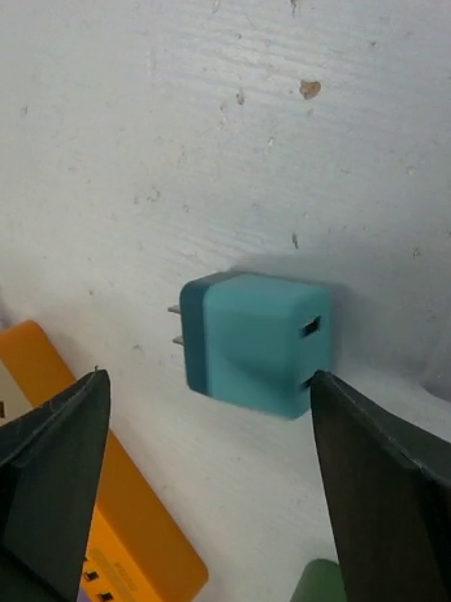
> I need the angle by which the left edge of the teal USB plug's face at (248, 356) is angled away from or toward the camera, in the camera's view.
30 deg away from the camera
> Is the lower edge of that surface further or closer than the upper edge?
further
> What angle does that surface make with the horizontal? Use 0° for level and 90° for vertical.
3 deg
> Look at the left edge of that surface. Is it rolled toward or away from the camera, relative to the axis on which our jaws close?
away from the camera
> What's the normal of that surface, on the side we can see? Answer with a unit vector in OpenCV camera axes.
[-0.51, 0.23, -0.83]
